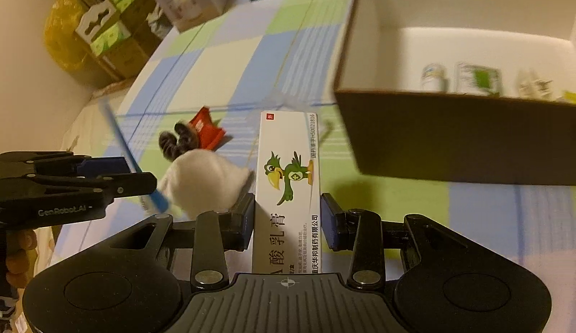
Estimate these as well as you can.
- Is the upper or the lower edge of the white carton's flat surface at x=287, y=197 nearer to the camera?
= Lower.
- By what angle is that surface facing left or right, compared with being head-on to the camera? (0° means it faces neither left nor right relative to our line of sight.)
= 3 degrees right.
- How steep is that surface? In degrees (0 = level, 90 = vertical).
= 25 degrees.
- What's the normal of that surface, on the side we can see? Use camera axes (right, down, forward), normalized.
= (0.06, -0.37, -0.93)
